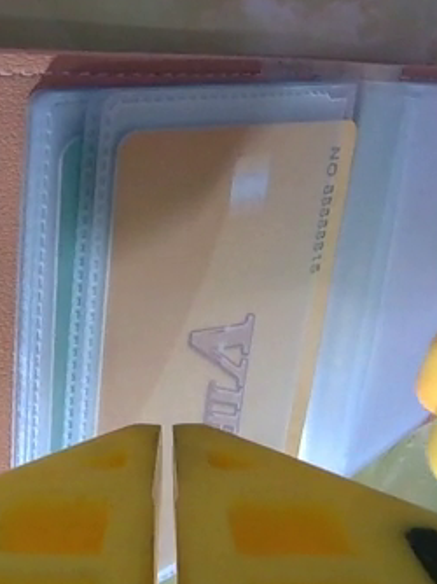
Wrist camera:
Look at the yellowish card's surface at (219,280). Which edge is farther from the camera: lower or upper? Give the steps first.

Normal (right, down, forward): x=0.67, y=0.37, z=-0.64
Result: The lower edge.

